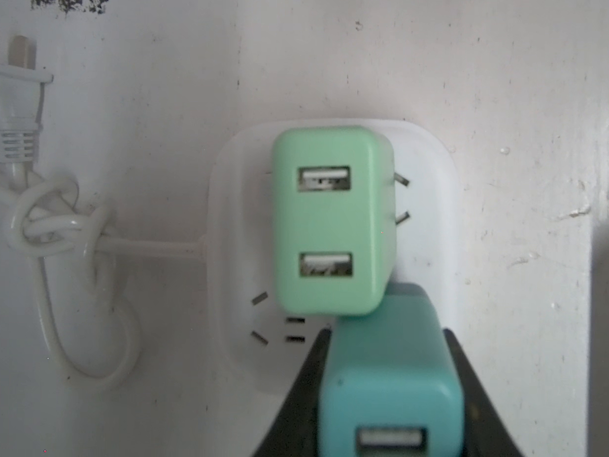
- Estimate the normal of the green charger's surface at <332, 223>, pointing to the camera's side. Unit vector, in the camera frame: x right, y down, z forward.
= x=-0.32, y=0.20, z=-0.93
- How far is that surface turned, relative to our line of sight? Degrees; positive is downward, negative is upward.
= 11
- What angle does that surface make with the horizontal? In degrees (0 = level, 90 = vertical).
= 3 degrees
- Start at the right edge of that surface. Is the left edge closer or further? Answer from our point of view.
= further
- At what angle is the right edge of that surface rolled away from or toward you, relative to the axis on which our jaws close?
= toward me by 6 degrees
